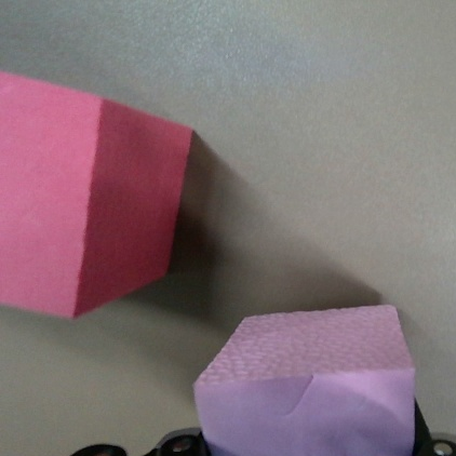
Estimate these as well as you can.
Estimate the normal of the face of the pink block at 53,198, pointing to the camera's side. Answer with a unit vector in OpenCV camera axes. [-0.24, 0.12, -0.96]
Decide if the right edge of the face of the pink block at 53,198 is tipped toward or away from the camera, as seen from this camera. Toward the camera.
